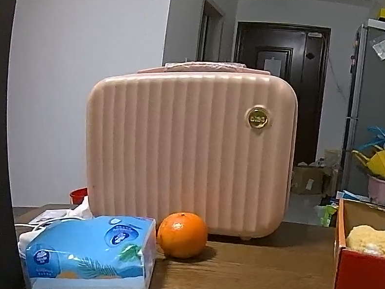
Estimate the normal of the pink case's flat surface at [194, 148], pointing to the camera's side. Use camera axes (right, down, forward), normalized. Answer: (-0.26, 0.08, -0.96)
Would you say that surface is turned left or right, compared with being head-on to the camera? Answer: left
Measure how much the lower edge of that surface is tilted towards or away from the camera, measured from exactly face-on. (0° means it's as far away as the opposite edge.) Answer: 6 degrees away
